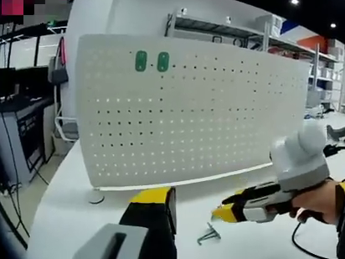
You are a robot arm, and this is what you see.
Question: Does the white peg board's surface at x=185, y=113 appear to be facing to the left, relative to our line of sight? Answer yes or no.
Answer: no

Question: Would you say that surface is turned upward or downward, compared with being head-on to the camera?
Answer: down

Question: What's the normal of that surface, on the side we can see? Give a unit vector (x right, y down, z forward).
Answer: [0.17, 0.30, -0.94]

